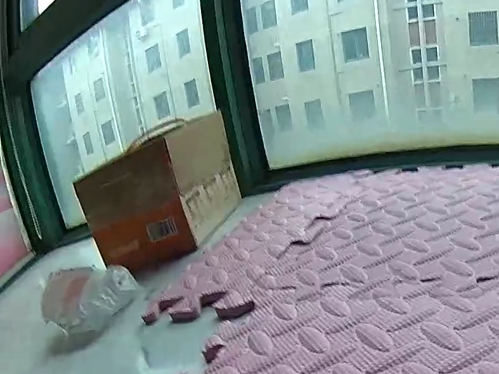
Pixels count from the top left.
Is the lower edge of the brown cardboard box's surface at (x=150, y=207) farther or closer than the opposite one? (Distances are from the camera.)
Farther
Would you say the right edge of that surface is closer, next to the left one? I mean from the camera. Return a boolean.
True
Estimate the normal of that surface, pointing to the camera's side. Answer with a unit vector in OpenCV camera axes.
[-0.31, 0.27, -0.91]
